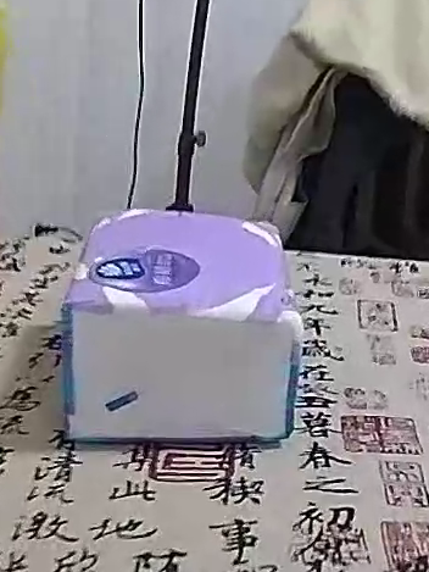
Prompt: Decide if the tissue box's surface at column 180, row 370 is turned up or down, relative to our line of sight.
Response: Down.

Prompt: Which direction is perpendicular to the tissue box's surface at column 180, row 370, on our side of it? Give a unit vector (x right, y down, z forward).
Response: (0.02, 0.34, -0.94)

